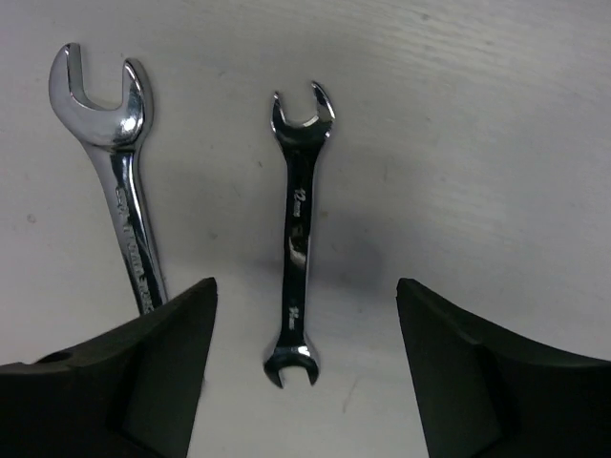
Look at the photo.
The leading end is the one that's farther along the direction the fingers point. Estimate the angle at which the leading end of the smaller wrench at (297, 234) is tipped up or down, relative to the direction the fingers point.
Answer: 66° up
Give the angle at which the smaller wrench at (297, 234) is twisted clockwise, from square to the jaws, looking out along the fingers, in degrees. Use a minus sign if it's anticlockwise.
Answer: 4
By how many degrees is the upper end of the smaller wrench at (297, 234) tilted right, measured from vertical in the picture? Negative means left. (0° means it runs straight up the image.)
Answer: 3
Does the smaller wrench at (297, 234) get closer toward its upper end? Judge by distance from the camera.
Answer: yes
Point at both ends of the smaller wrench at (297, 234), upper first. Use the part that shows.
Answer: (304, 82) and (289, 388)
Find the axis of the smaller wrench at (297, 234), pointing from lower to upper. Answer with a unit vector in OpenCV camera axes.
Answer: (0.05, -0.91, -0.40)
